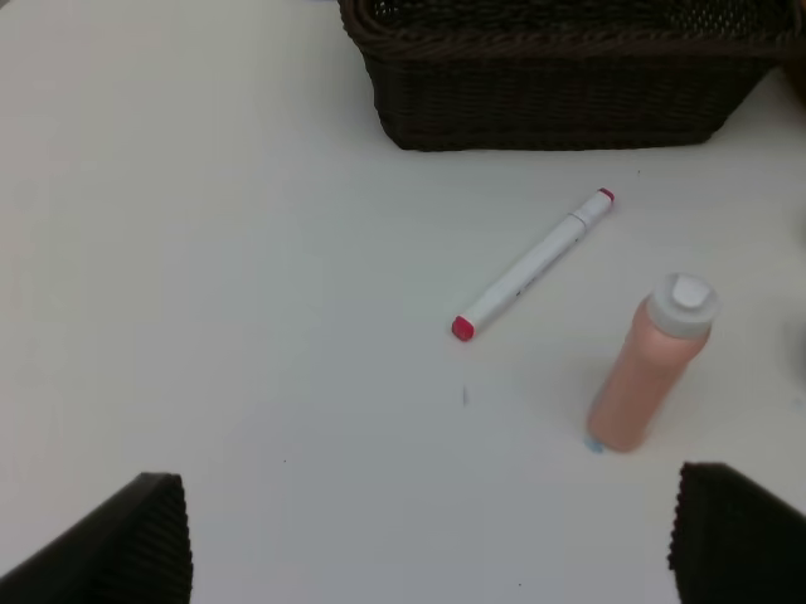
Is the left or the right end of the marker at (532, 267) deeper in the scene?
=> Right.
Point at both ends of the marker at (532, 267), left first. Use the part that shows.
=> (456, 336) and (612, 193)
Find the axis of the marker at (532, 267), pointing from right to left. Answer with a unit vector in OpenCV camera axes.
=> (-0.70, 0.60, -0.40)
